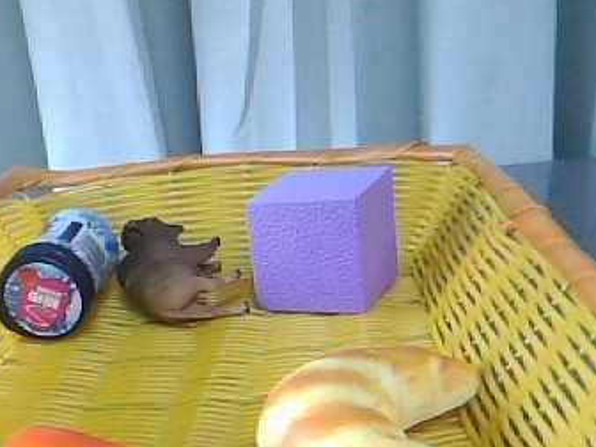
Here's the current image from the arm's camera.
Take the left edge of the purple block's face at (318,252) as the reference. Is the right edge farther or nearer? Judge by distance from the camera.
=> nearer
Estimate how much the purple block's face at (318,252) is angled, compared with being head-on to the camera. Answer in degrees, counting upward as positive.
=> -21
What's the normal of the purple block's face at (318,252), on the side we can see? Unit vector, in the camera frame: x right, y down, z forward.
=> (-0.32, 0.32, -0.89)
